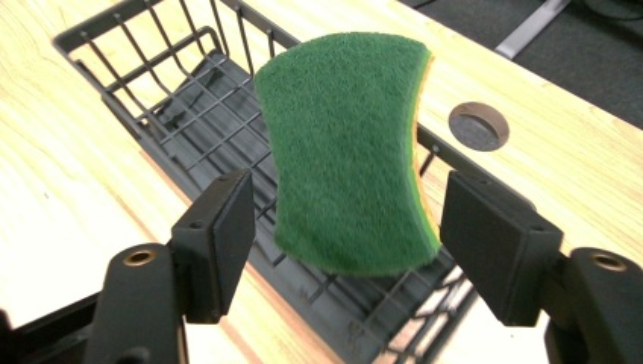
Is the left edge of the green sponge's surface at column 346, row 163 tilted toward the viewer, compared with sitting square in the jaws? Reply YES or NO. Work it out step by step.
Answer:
Normal (right, down, forward): x=-0.42, y=0.13, z=-0.90
Line between the fingertips: x=1.00, y=0.01, z=0.01
Result: NO
